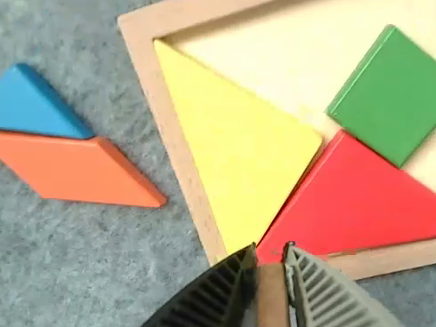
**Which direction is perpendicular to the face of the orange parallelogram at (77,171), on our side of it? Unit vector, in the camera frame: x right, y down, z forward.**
(-0.20, 0.33, -0.92)

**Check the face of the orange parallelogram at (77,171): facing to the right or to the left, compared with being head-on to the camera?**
left

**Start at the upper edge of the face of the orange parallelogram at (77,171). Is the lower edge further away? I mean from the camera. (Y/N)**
Y

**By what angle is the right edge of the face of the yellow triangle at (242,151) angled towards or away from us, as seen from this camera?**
9° towards

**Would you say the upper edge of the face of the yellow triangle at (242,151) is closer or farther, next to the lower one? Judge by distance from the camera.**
closer

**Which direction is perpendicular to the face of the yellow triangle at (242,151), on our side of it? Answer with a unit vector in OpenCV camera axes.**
(-0.20, 0.29, -0.94)

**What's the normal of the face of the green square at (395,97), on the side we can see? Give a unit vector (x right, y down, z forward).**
(-0.19, 0.29, -0.94)

